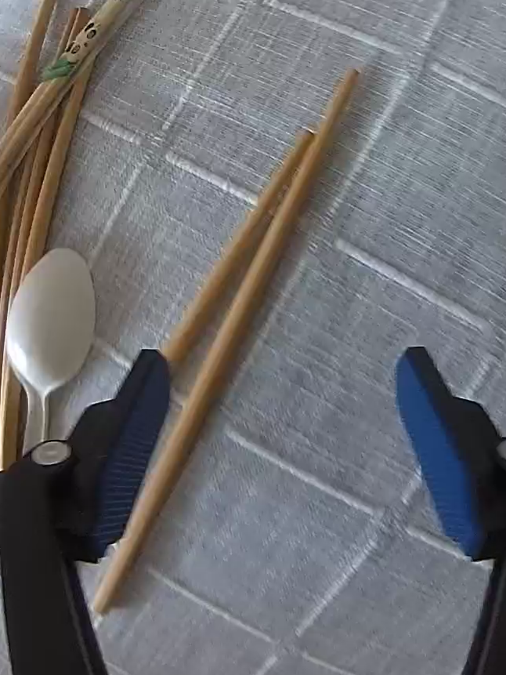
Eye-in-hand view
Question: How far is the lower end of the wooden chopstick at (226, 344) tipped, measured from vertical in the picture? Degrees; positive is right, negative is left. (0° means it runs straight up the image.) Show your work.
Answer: Ends: lower (100, 613); upper (356, 70)
Result: -25

